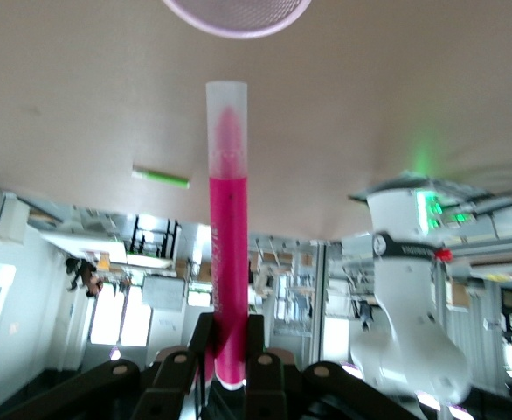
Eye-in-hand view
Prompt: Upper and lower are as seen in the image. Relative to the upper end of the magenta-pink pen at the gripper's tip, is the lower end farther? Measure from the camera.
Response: yep

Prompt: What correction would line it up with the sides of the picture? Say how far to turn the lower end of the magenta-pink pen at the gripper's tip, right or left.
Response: turn it 1° left

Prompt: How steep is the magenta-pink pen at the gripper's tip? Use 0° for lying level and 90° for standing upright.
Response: 65°

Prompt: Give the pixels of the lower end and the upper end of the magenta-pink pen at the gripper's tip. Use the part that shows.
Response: (231, 389) and (227, 81)

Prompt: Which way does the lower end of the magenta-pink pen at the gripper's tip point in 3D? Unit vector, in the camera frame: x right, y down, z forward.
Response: (0.00, 0.99, 0.16)

